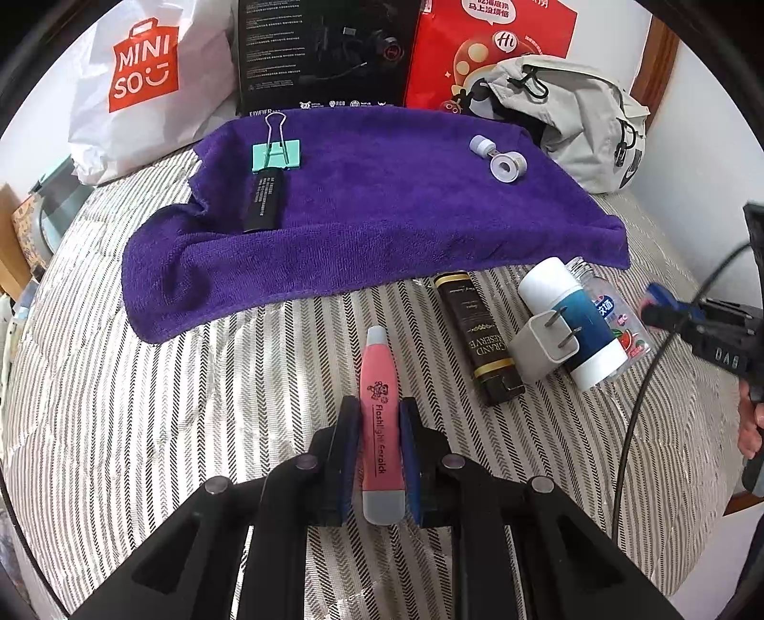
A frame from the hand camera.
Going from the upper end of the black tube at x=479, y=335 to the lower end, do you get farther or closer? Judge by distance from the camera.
Closer.
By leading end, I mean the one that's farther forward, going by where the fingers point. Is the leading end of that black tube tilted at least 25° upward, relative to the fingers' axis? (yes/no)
Yes.
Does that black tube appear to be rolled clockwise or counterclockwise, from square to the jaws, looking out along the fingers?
Counterclockwise.
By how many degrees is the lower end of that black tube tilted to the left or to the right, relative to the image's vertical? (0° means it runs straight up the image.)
To the right by 25°.
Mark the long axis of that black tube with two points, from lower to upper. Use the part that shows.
x=507, y=402 and x=446, y=270
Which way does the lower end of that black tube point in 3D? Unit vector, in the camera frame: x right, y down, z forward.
x=0.27, y=0.81, z=-0.53
